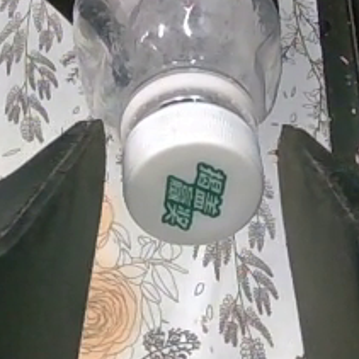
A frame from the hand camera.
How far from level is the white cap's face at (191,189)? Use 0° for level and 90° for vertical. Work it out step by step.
Normal (right, down, forward): (0.00, 0.57, -0.82)
Up: (-0.03, -0.31, -0.95)
Result: 53°
